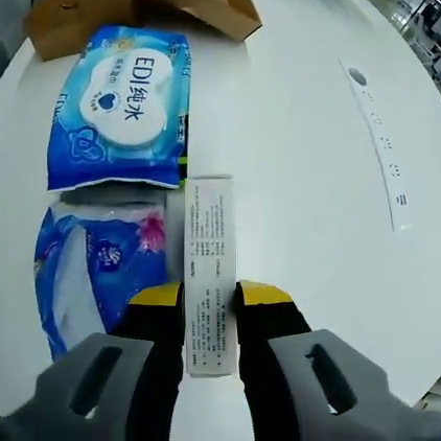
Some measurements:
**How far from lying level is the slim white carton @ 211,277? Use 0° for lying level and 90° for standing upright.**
12 deg

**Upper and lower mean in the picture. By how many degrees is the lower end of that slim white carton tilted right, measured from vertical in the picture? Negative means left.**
1

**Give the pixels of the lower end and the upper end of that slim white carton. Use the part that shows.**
212,376 and 210,176

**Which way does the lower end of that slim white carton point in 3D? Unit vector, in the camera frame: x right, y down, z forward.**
(0.03, 0.94, -0.35)

